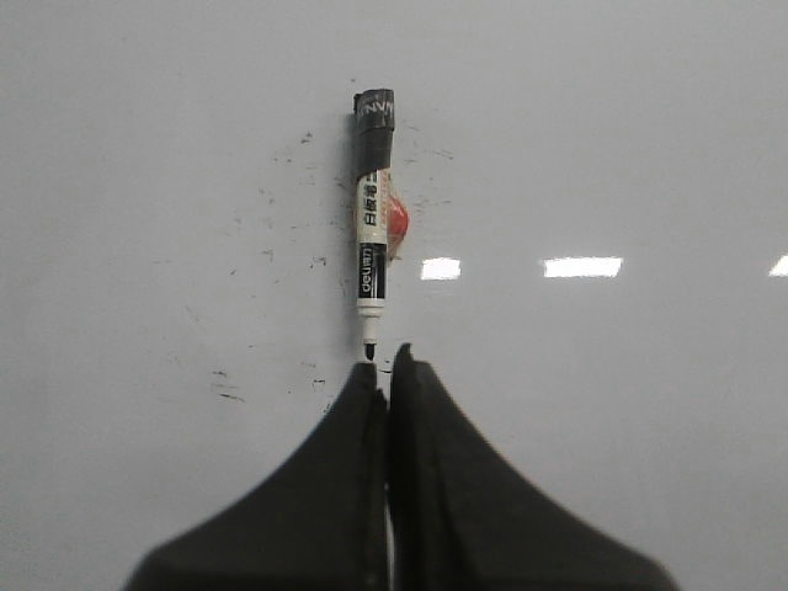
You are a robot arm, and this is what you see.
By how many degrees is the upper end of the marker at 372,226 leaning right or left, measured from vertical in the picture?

0 deg

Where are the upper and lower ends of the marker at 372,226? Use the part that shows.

373,88 and 370,360

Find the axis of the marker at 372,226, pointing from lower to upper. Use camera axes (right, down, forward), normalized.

(0.01, -1.00, 0.03)

